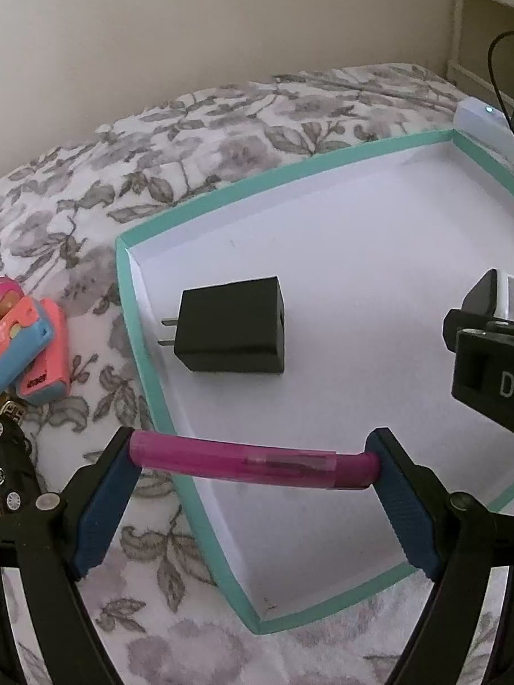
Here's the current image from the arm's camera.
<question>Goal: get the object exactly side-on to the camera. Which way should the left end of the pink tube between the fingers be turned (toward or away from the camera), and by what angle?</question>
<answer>turn it 1° toward the camera</answer>
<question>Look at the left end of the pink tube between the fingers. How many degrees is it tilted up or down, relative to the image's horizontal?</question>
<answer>6° up</answer>
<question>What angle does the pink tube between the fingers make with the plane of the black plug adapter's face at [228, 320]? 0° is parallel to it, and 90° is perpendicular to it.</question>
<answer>13°</answer>
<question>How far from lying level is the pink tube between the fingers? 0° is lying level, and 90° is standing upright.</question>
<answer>8°</answer>
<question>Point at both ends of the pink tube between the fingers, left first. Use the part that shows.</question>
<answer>[128, 446] and [379, 473]</answer>
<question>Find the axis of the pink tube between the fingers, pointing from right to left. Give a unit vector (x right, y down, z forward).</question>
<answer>[-0.99, -0.10, 0.04]</answer>
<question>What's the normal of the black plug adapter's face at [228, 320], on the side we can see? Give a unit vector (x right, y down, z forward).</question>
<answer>[-0.22, -0.40, -0.89]</answer>
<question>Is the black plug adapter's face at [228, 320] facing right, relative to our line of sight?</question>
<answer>no</answer>
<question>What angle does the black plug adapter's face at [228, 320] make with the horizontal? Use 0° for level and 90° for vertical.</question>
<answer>5°</answer>
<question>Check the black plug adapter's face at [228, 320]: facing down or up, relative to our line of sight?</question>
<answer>up</answer>
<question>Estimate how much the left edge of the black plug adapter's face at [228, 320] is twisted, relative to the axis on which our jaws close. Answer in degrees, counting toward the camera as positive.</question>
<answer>-14</answer>
